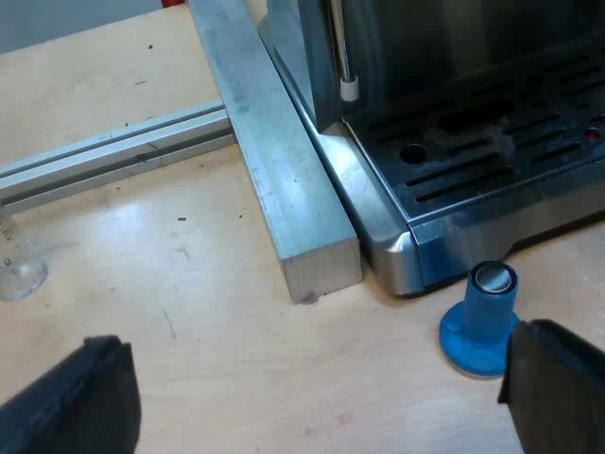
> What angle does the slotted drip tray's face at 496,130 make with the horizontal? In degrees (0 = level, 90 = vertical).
1°
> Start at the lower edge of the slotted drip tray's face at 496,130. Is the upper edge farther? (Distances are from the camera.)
Yes
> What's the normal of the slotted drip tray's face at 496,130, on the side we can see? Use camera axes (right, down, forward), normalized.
[-0.14, -0.65, -0.74]
